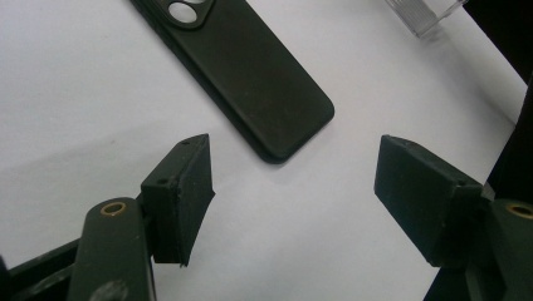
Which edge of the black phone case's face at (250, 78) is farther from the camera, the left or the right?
Right.
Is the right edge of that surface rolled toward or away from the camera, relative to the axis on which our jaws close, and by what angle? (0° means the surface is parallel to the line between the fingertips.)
25 degrees away.
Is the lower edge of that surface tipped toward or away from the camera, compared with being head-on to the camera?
Toward.
